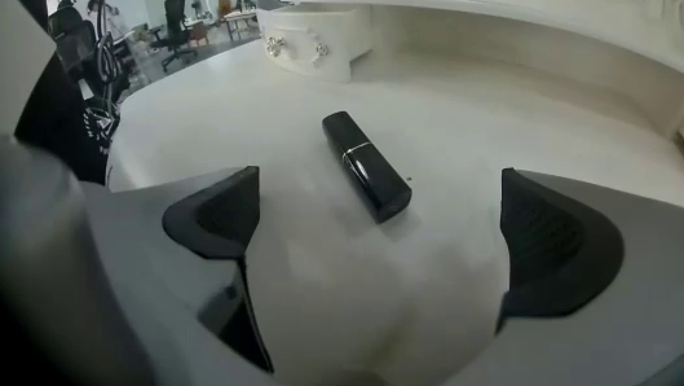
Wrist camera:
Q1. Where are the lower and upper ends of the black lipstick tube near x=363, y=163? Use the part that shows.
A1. x=402, y=210 and x=329, y=115

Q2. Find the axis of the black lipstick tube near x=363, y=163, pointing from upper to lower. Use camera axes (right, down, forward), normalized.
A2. (0.48, 0.77, -0.42)

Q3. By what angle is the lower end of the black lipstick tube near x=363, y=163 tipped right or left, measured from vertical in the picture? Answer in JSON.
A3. {"direction": "right", "degrees": 38}

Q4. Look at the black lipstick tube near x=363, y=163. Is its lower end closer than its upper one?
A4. yes

